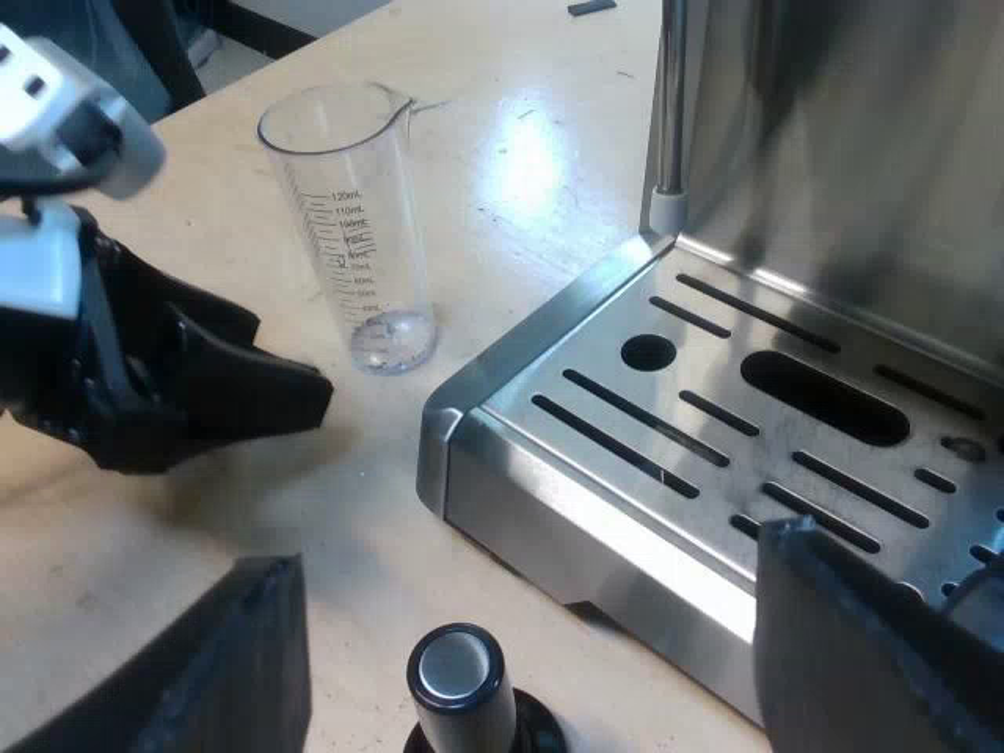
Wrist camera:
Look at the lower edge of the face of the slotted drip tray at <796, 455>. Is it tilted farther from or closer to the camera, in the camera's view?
Closer

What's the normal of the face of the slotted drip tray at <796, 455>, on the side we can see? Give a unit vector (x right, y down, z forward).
[-0.10, -0.70, -0.70]

